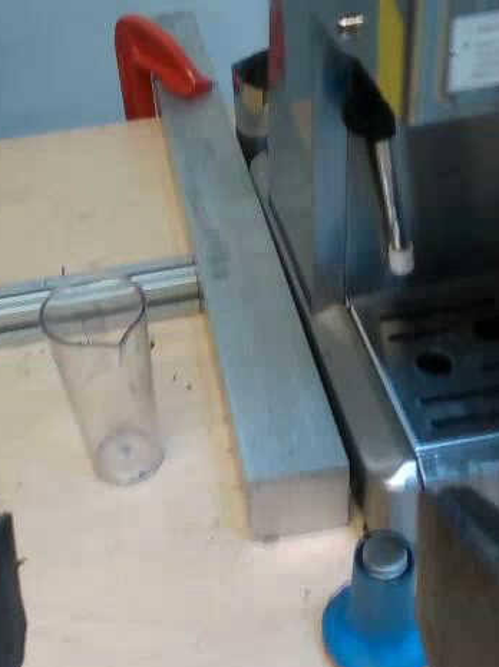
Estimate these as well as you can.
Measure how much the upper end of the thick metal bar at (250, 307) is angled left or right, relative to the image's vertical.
left by 16 degrees
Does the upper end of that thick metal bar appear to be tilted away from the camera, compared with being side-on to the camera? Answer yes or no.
yes
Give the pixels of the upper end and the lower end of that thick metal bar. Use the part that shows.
(184, 76) and (315, 530)
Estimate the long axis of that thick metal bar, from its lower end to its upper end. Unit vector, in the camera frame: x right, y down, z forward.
[-0.18, -0.65, 0.74]
